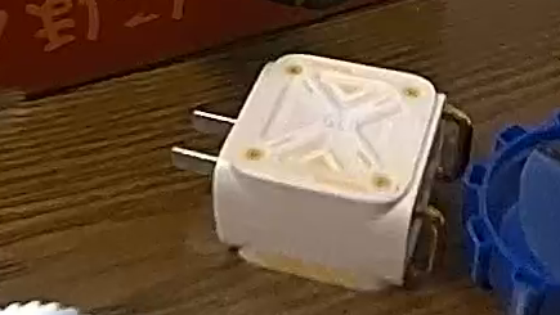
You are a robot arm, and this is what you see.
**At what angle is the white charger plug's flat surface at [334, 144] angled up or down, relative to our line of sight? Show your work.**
Normal (right, down, forward): x=-0.03, y=-0.67, z=-0.74
Result: up by 43°

